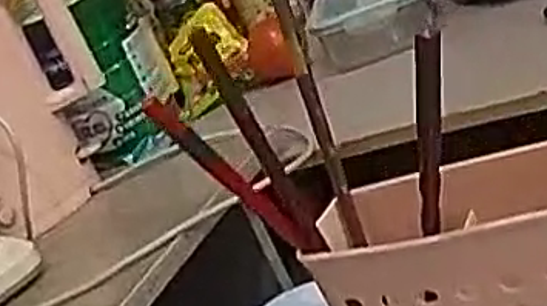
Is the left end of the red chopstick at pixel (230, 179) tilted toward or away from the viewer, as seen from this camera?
toward
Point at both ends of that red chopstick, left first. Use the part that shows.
(145, 101) and (317, 257)
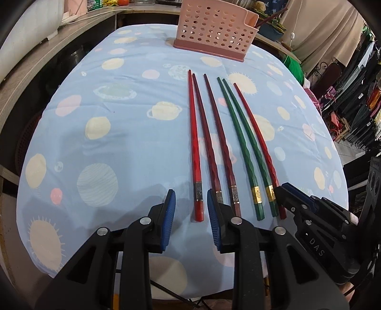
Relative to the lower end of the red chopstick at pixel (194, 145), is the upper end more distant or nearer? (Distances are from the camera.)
more distant
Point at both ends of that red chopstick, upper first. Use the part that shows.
(189, 69) and (199, 221)
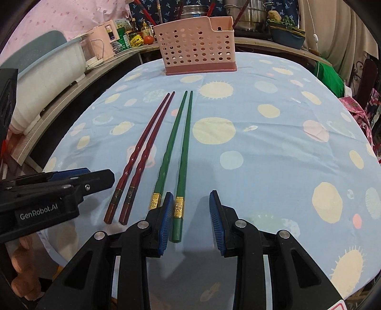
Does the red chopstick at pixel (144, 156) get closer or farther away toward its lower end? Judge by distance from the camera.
closer
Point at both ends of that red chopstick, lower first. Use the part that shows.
(122, 224) and (174, 91)
